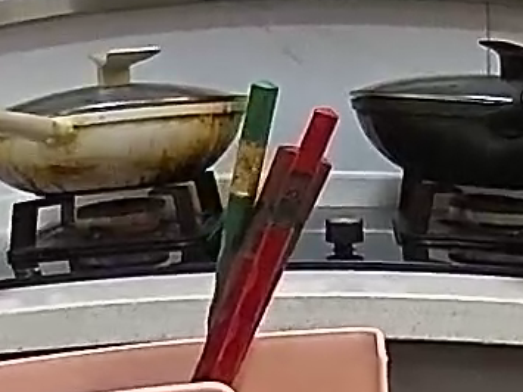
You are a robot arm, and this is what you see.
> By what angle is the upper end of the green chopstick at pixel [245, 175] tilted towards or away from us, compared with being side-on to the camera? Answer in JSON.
{"direction": "towards", "degrees": 7}
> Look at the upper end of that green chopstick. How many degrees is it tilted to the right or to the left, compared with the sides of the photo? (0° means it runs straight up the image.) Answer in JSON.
{"direction": "right", "degrees": 12}
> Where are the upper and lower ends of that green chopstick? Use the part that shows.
[267, 81] and [225, 270]
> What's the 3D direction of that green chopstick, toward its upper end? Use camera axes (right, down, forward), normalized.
(0.20, -0.97, -0.14)
